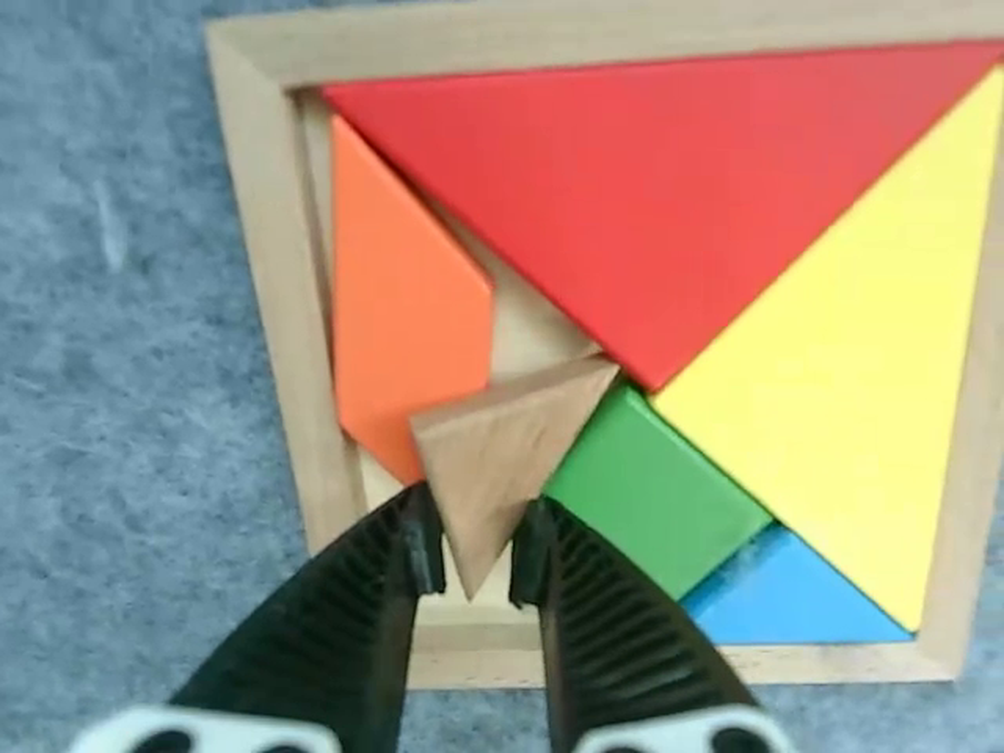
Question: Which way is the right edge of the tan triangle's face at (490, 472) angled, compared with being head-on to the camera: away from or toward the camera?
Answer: away from the camera

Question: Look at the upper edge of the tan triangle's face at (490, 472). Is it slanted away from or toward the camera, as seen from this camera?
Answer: toward the camera

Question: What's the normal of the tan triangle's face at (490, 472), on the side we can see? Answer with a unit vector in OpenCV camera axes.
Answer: [0.31, 0.27, -0.91]

